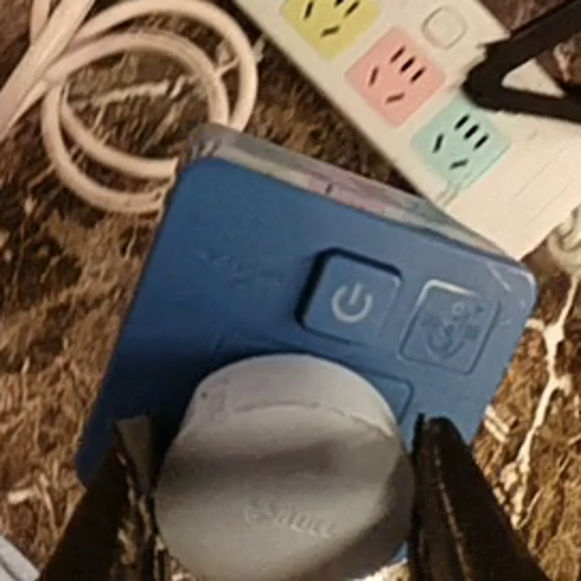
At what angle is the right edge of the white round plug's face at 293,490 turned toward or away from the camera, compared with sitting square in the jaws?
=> Away from the camera by 4 degrees.
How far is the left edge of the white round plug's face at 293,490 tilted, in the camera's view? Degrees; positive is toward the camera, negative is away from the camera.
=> 4
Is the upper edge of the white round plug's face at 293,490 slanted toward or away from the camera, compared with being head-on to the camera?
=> Toward the camera.
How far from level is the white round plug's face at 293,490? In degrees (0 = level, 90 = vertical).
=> 36 degrees.
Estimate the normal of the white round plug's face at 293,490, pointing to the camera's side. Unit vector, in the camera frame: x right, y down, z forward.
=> (0.06, 0.16, -0.98)
